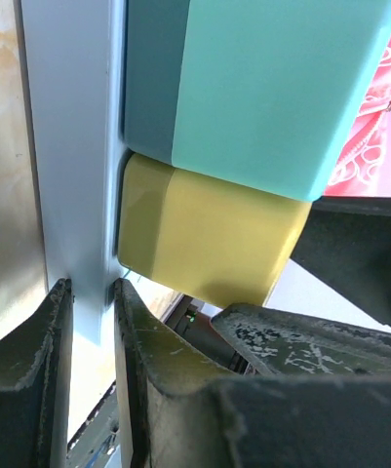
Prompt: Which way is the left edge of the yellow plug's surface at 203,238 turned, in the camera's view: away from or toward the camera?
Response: away

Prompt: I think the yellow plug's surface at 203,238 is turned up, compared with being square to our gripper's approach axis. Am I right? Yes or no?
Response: yes

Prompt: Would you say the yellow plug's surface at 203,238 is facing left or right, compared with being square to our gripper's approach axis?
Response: left

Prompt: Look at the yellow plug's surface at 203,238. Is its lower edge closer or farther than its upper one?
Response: farther

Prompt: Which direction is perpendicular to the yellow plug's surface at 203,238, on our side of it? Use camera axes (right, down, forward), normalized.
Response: [-0.31, 0.58, -0.75]

